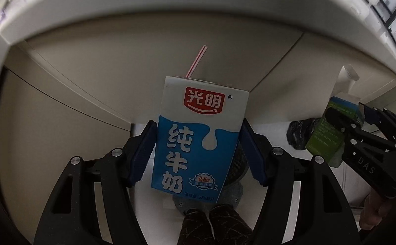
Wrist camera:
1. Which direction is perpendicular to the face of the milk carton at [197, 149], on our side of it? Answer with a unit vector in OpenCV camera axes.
[-0.06, 0.08, -1.00]
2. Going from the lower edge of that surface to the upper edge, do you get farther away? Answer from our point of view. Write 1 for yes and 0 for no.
0
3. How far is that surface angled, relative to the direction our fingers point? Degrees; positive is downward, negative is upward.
-24
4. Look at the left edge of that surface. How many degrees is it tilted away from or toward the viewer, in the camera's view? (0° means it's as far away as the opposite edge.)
away from the viewer by 3°
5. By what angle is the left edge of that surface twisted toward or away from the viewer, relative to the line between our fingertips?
away from the viewer by 4°
